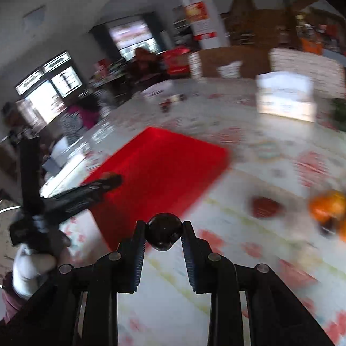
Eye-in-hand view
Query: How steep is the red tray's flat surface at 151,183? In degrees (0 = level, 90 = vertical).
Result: 0°
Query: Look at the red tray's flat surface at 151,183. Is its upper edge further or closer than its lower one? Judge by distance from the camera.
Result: further
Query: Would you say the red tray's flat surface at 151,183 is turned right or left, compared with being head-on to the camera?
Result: left
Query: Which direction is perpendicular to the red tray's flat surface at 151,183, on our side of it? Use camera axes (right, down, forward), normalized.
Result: x=-0.32, y=-0.67, z=-0.67
